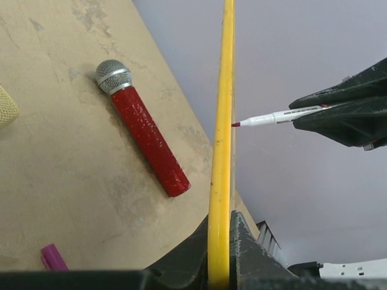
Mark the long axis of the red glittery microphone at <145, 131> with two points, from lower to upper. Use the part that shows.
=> <182, 193> and <103, 61>
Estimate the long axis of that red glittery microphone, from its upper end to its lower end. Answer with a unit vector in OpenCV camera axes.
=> [0.48, 0.87, 0.07]
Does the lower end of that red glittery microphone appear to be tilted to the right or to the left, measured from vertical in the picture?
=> right
